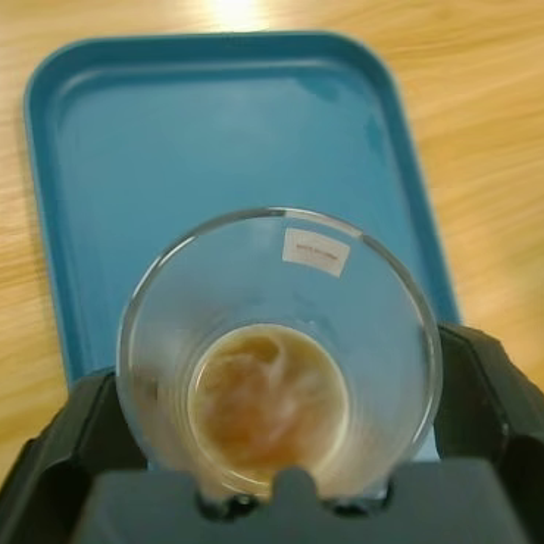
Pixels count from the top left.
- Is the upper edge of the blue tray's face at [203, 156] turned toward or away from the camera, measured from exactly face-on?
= Away from the camera.
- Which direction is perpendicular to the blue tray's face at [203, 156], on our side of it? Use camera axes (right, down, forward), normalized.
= x=0.16, y=-0.38, z=-0.91
